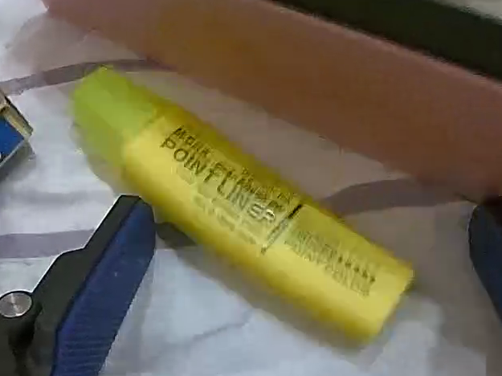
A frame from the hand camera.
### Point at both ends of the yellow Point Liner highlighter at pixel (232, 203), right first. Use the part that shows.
(391, 314) and (82, 80)

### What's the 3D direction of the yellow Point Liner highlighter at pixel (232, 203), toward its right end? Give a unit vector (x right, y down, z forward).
[0.76, 0.55, -0.34]

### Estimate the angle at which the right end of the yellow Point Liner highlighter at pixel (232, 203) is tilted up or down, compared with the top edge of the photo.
down by 37°

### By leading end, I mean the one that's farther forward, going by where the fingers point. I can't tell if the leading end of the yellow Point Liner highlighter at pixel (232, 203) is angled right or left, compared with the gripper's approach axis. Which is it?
left

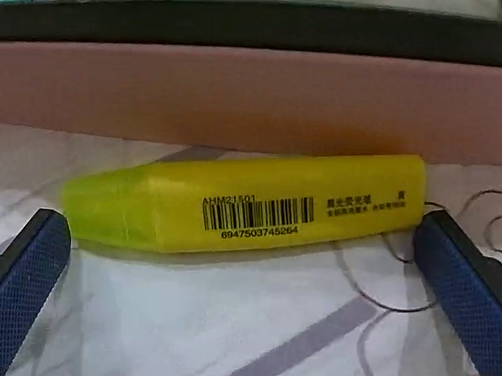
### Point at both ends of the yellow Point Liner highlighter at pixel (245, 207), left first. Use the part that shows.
(62, 216) and (426, 184)

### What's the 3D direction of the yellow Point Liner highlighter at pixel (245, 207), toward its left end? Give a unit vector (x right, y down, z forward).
[-1.00, 0.09, -0.03]

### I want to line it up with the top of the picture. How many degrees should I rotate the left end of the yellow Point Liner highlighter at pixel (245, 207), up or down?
turn it up by 5°

